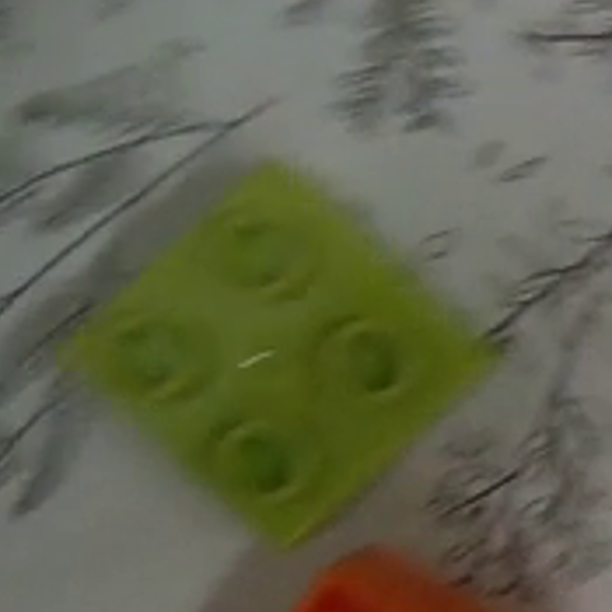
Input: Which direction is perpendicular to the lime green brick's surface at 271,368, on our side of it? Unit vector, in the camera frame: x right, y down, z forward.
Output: (-0.31, -0.02, -0.95)
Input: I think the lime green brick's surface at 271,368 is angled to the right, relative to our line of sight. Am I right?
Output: no
